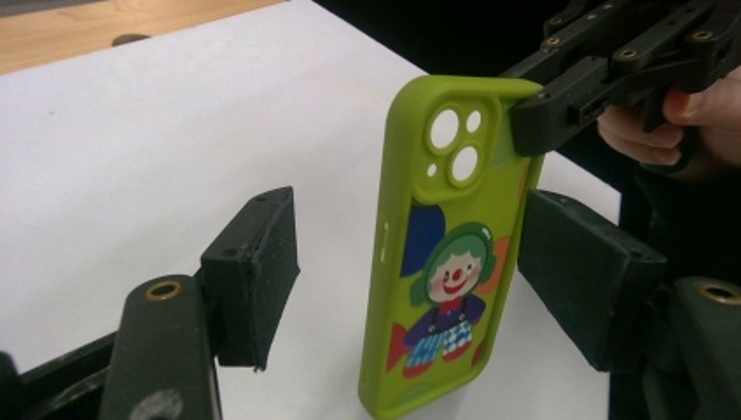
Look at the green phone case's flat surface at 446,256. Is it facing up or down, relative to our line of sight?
Down
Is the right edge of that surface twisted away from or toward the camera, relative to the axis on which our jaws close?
Away from the camera
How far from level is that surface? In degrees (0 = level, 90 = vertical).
62 deg
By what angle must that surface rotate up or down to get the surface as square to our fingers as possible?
Turn it up by 10 deg
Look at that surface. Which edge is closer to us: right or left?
The left edge
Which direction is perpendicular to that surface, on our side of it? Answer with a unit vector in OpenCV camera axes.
[0.51, 0.40, -0.76]
